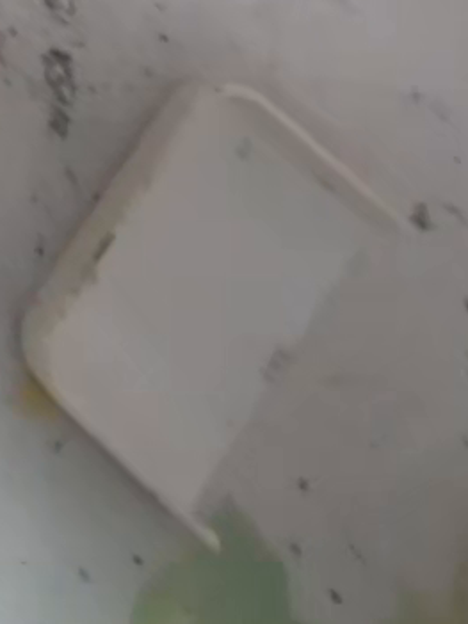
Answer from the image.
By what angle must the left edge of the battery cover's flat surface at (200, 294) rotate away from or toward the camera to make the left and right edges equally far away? Turn it 31 degrees away from the camera
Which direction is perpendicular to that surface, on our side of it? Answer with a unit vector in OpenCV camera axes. (0.52, 0.27, -0.81)
